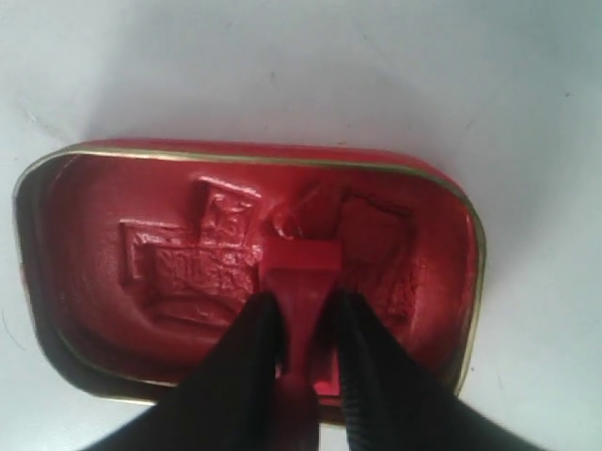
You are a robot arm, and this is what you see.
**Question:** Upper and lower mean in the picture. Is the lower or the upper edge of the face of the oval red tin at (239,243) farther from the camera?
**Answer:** lower

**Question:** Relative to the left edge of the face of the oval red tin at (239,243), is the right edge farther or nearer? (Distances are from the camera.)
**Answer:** nearer

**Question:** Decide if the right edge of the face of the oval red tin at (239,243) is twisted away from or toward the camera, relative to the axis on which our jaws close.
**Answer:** toward

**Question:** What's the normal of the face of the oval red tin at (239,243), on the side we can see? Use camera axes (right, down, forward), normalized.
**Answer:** [-0.14, 0.32, -0.94]

